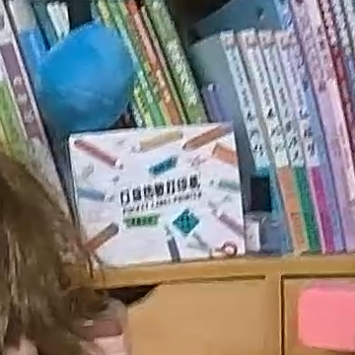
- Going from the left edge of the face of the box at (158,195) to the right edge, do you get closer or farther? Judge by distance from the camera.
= Farther.
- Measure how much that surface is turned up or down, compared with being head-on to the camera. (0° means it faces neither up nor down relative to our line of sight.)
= 0°.
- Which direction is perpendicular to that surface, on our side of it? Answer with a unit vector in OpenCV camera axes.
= (0.21, -0.03, -0.98)
